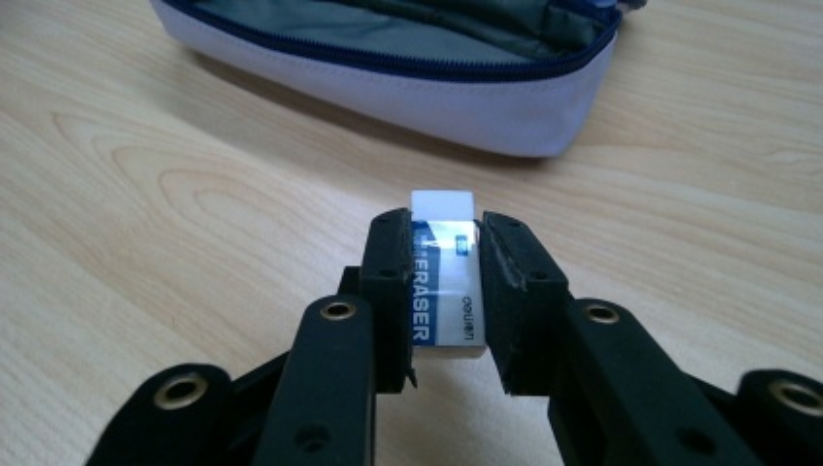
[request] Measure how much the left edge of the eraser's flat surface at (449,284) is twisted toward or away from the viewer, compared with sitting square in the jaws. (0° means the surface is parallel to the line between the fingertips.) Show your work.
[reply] Normal (right, down, forward): [0.01, -0.52, -0.85]
Line between the fingertips: [1.00, 0.01, 0.01]
Result: 0°.
